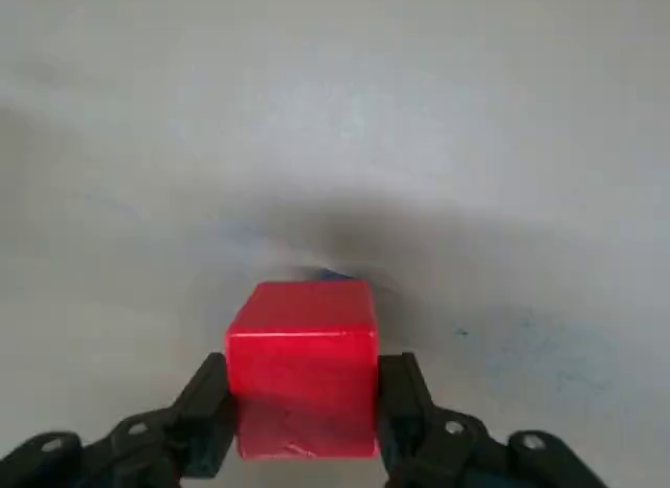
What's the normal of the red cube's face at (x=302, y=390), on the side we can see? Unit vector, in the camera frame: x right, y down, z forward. x=-0.02, y=0.16, z=-0.99
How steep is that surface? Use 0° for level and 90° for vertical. 3 degrees
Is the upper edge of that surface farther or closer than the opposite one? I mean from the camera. closer
